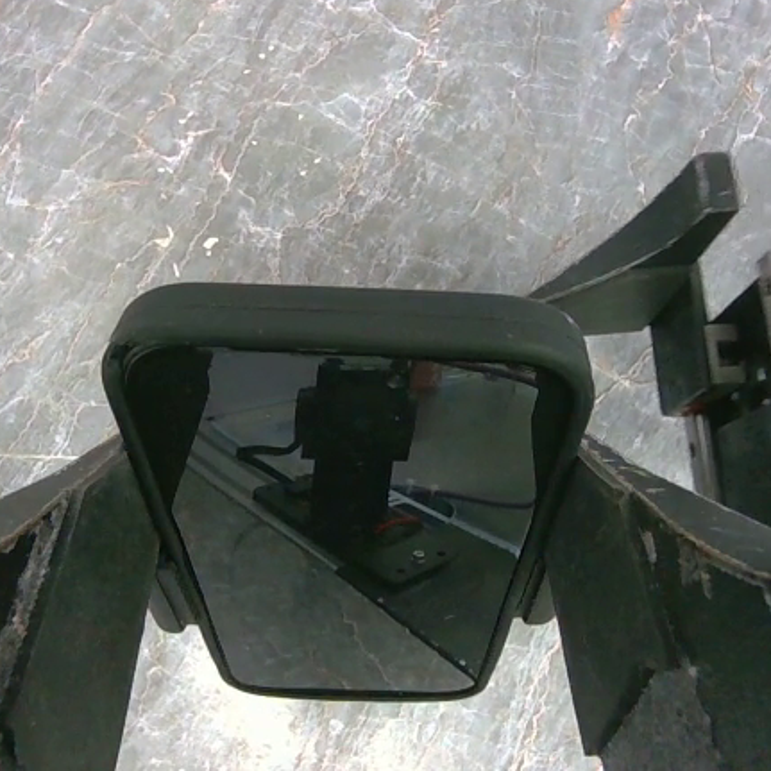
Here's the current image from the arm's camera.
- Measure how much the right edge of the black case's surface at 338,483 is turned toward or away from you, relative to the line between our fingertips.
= 2° toward me
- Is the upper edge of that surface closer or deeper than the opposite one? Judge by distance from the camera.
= closer
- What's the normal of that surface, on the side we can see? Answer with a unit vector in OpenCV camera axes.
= [-0.01, 0.68, -0.74]
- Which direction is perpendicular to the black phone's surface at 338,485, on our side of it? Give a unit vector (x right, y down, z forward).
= [-0.01, 0.68, -0.74]
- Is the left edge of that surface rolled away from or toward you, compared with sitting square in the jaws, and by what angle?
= 2° away from me
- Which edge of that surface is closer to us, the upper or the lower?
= the upper edge
